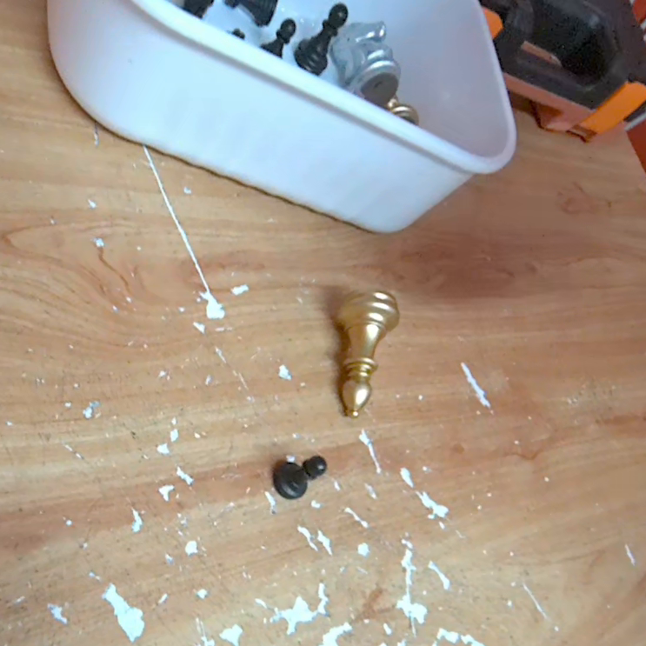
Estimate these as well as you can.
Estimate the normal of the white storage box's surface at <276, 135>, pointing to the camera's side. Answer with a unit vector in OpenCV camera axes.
(0.04, 0.90, -0.43)
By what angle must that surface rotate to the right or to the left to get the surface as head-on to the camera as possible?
Turn it to the left by 4 deg
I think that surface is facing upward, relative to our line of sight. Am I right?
No
